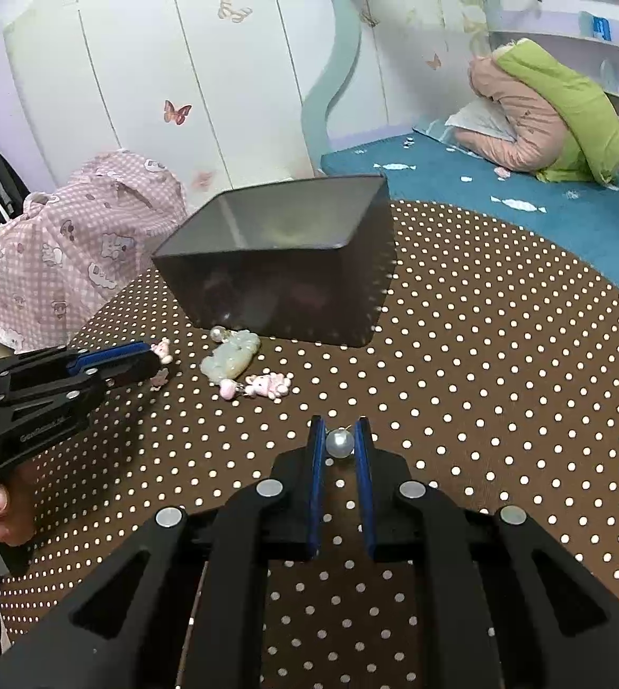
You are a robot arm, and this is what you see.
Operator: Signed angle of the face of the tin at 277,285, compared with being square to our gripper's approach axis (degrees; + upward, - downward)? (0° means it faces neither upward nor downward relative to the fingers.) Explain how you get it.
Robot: Normal (right, down, forward): [-0.36, 0.75, -0.56]
Fingers: [0.08, -0.25, 0.96]
Result: -37
